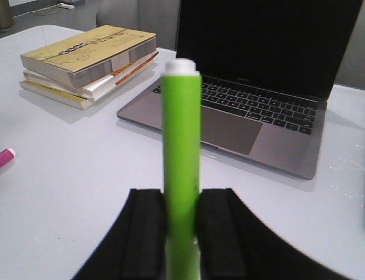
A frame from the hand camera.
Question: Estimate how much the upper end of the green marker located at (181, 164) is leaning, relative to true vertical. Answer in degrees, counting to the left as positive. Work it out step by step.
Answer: Ends: upper (180, 58); lower (182, 279)
Axis, lower to upper (right, down, forward): (-0.01, -0.96, -0.28)
Up: (0.03, -0.78, -0.63)
Result: 3

